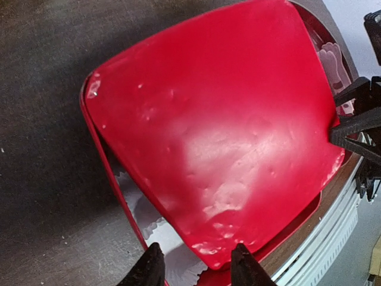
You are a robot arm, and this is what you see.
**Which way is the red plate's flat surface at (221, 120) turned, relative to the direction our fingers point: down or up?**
up

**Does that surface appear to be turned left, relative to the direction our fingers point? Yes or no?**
no

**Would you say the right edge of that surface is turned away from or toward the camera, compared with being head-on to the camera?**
away

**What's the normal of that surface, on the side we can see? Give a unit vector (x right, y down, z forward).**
x=0.27, y=0.13, z=-0.95

